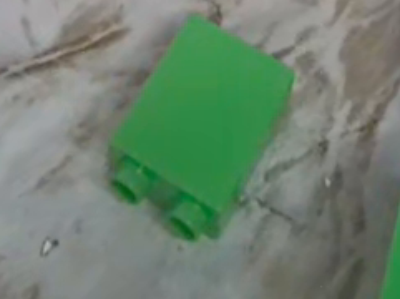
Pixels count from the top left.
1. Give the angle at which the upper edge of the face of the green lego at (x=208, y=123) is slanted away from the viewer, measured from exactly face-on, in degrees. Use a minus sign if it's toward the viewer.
27
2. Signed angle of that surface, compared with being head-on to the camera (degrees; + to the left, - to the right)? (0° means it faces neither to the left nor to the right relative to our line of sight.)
-4
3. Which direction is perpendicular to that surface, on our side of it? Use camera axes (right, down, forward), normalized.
[0.06, -0.43, -0.90]
